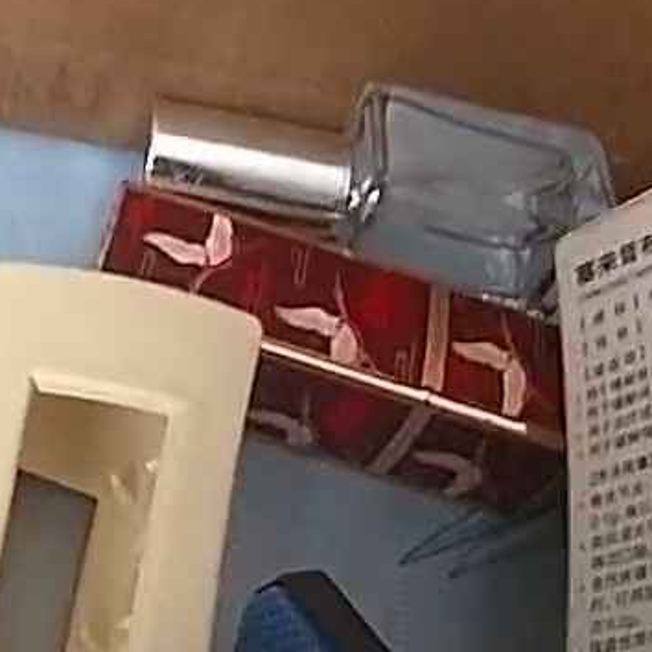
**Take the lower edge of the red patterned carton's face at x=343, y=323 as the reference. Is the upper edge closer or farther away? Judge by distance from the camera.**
farther away

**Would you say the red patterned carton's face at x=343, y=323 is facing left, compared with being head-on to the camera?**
no

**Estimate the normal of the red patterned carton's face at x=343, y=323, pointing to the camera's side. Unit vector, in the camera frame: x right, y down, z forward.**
(0.33, -0.55, -0.77)

